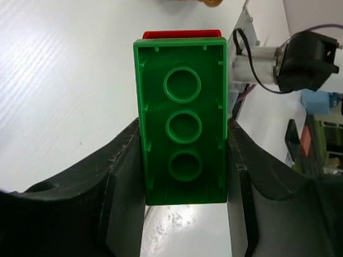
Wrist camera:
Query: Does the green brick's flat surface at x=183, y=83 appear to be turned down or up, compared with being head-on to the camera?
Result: down
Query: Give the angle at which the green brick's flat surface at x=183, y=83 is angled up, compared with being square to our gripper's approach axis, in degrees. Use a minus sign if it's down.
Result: 39
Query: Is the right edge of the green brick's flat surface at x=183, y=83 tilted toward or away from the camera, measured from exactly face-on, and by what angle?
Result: 2 deg toward
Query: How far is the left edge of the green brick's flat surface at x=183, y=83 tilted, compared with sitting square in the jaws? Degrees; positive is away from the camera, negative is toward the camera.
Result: -1
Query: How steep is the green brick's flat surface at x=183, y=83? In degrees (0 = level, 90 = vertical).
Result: 58 deg
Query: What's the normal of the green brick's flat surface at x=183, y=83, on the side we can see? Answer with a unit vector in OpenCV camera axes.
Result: (-0.06, 0.33, -0.94)
